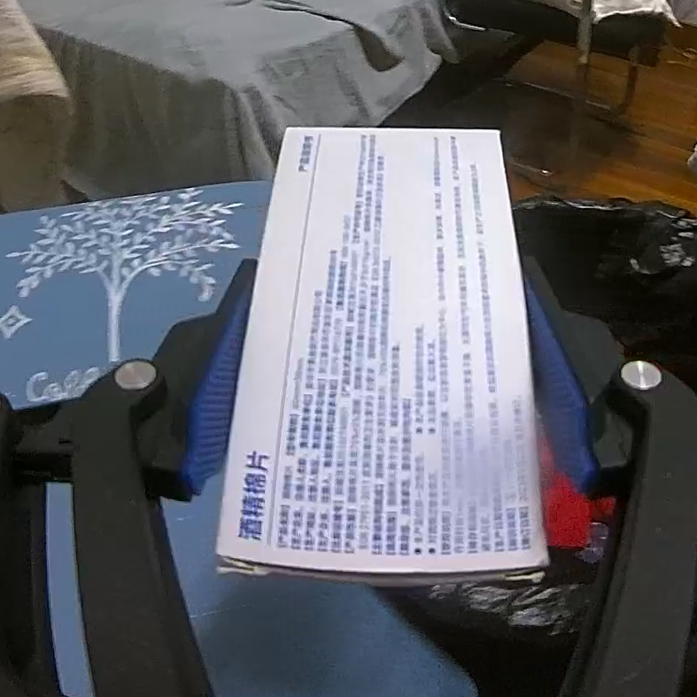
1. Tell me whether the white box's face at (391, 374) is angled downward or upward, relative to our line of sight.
Upward
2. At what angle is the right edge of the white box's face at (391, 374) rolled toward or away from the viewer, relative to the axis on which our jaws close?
0°
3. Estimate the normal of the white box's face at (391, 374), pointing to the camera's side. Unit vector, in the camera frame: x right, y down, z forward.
(-0.05, -0.40, -0.92)
